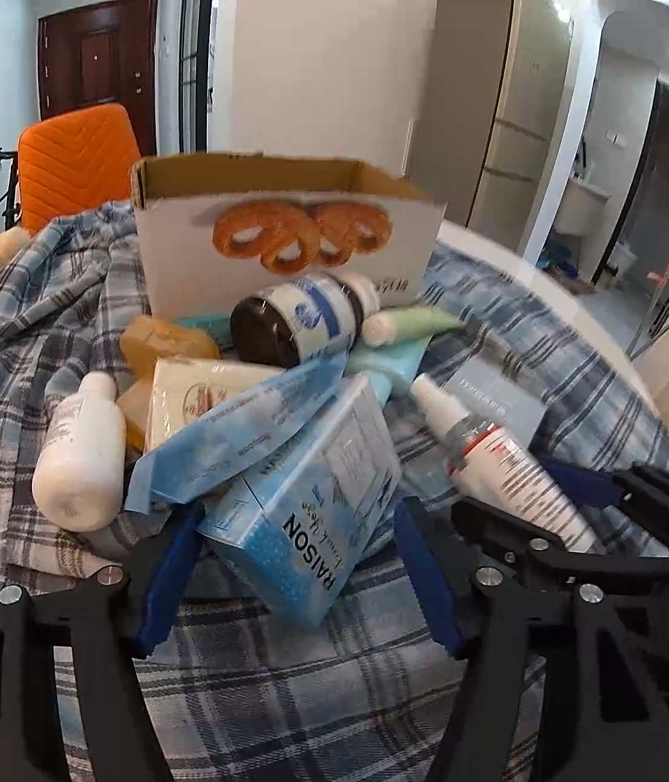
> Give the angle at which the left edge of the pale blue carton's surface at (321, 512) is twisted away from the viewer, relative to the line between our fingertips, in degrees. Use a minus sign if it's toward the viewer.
-49
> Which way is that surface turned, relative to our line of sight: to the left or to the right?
Right
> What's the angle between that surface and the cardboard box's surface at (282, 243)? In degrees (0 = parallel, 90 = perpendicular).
52 degrees
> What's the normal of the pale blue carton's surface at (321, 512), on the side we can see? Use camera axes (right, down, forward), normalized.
[0.82, -0.06, -0.58]
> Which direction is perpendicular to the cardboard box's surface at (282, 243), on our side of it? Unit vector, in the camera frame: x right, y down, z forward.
[0.41, 0.71, -0.58]
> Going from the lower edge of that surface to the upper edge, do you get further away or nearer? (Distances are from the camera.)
Nearer
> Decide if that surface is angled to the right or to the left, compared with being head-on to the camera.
Right
